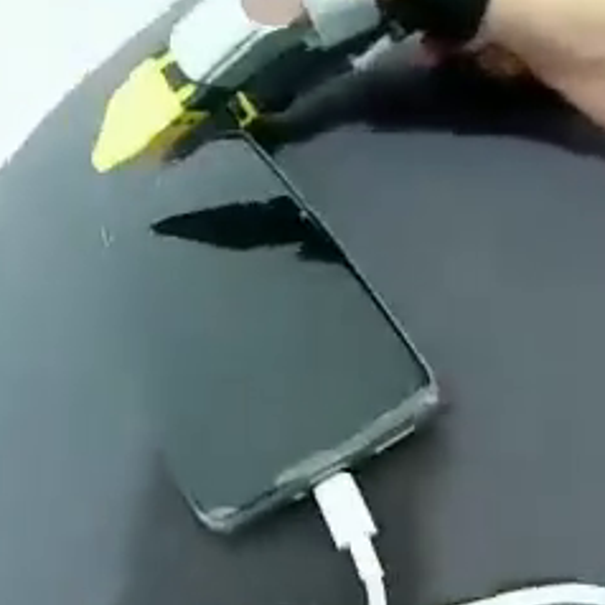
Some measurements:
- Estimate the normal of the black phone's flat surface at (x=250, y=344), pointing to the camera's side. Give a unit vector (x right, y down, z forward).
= x=-0.37, y=-0.57, z=-0.73
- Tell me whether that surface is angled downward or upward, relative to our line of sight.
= Up.
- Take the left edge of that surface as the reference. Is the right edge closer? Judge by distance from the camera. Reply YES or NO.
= YES
